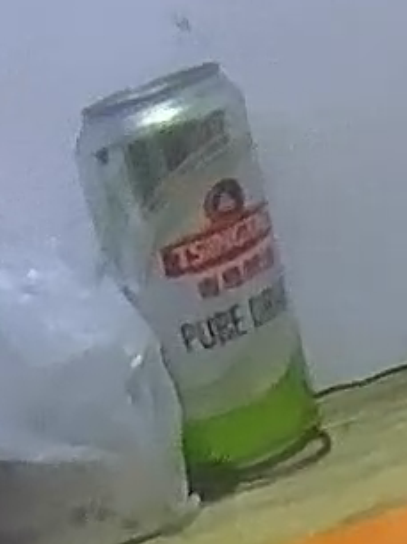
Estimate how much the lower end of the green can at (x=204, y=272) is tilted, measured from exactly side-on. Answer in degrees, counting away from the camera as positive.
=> 12
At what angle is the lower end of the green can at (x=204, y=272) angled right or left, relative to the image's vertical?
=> 18° right
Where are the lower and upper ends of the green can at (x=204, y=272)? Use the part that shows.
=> (x=269, y=466) and (x=147, y=80)
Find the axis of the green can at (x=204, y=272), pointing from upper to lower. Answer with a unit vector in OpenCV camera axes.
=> [0.34, 0.92, 0.19]
